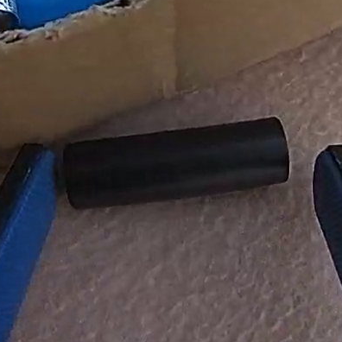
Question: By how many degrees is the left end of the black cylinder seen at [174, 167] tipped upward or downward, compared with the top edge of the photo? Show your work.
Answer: Ends: left [60, 182]; right [288, 147]
Result: Down by 9°

